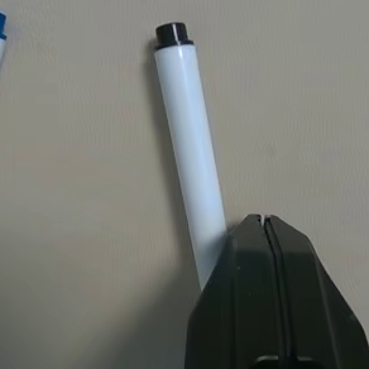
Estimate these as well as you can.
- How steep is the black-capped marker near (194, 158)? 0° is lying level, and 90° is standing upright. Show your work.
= Ends: lower (217, 285); upper (170, 23)
Axis, upper to lower (right, down, forward): [0.18, 0.98, 0.10]
Up: [-0.03, 0.09, -1.00]
Result: 1 degree
